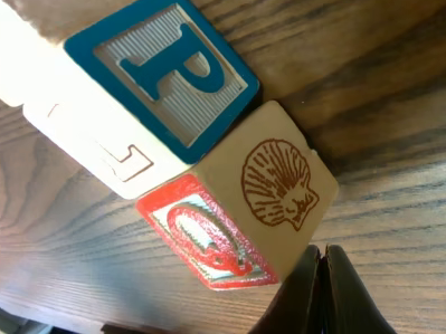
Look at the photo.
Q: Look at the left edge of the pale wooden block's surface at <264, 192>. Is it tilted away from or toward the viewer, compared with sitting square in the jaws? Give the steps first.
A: Normal (right, down, forward): (0.51, -0.15, -0.85)
Line between the fingertips: (0.97, 0.02, -0.26)
Result: toward
